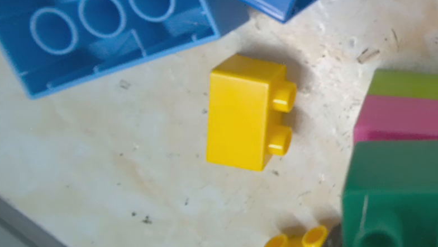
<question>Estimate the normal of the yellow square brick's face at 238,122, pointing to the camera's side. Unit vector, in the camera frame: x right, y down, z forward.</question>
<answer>(-0.43, 0.46, -0.78)</answer>
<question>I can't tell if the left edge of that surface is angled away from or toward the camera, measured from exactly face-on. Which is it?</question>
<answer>Away from the camera</answer>
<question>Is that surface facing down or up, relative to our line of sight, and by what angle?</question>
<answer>Down by 30°</answer>
